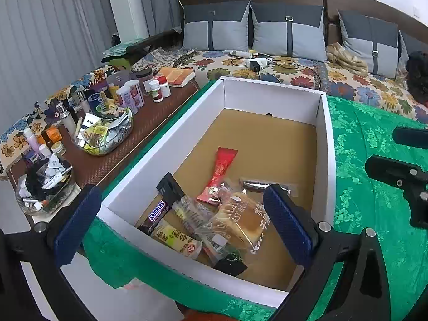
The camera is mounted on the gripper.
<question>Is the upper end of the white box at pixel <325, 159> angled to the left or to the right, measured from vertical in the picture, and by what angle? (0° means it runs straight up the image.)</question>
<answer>1° right</answer>
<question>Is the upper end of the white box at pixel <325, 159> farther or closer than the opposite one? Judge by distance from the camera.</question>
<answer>farther</answer>
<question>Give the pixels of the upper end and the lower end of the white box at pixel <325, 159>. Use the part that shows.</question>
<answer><320, 95> and <319, 224></answer>
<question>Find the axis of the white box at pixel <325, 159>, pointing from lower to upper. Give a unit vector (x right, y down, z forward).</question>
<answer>[0.40, -0.72, 0.57]</answer>
